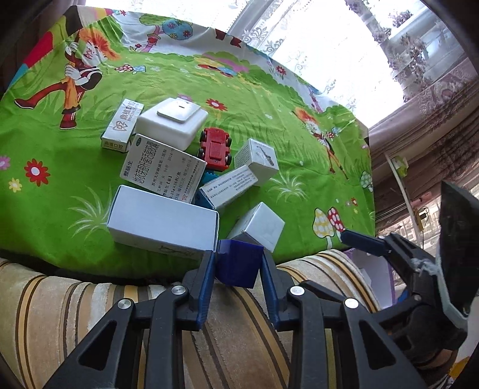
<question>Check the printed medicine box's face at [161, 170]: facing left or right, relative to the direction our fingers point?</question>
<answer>Right.</answer>
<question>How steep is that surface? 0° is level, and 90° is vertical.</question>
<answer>40°.</answer>
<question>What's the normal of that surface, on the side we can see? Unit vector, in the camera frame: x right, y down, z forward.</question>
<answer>(0.28, 0.16, -0.95)</answer>
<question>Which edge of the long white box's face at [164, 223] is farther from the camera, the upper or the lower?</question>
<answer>The upper edge.</answer>
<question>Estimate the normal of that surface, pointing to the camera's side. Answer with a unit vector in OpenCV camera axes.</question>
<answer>(0.48, -0.42, -0.77)</answer>
